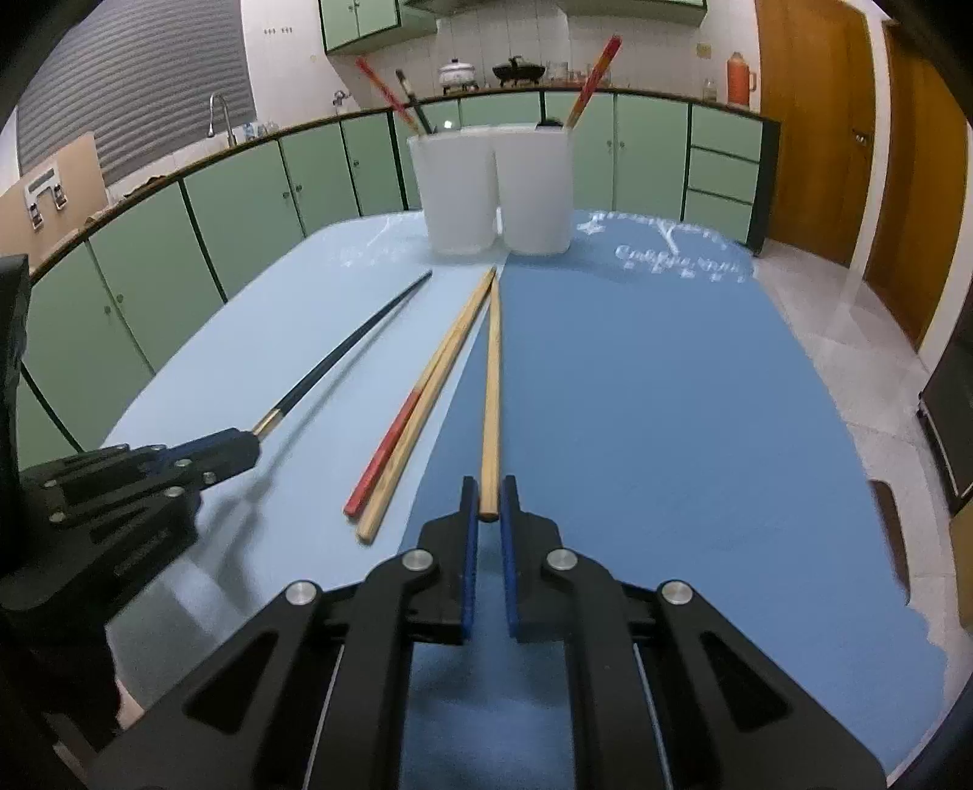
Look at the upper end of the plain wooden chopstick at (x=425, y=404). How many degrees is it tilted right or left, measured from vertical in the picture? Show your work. Ends: upper (x=494, y=269); lower (x=361, y=541)
Result: Right by 26 degrees
